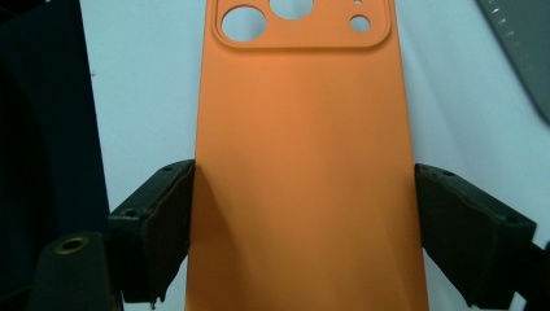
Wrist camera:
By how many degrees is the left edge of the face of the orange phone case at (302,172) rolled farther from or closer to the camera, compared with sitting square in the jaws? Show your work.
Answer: Normal (right, down, forward): (-0.01, -0.17, -0.98)
Line between the fingertips: (1.00, 0.01, 0.01)
Result: 1° farther from the camera
